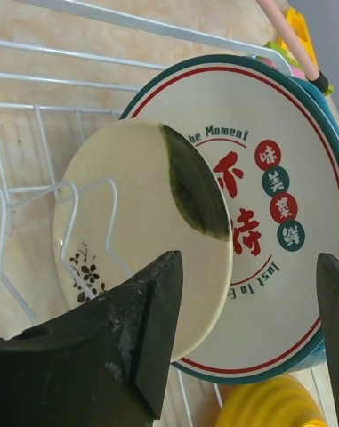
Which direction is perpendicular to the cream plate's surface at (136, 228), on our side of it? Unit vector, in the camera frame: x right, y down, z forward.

[-0.64, 0.02, -0.77]

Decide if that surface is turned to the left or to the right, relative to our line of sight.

to the left

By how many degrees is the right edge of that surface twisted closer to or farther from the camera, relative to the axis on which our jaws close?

closer to the camera by 28 degrees

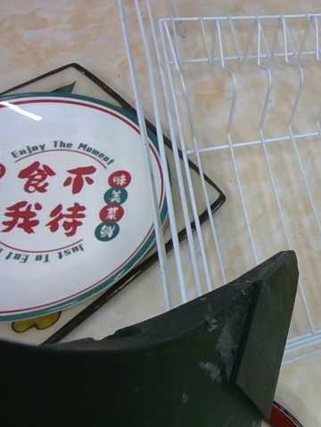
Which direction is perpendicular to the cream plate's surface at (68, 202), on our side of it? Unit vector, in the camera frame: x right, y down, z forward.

[-0.25, -0.39, -0.89]

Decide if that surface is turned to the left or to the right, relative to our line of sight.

to the left

